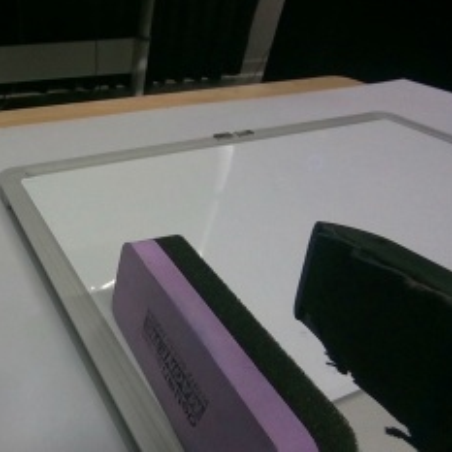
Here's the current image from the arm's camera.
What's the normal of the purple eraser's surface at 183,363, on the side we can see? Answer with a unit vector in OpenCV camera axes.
(-0.76, 0.10, -0.64)

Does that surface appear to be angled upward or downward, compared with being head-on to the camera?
Down.

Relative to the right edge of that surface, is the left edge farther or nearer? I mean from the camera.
Farther.

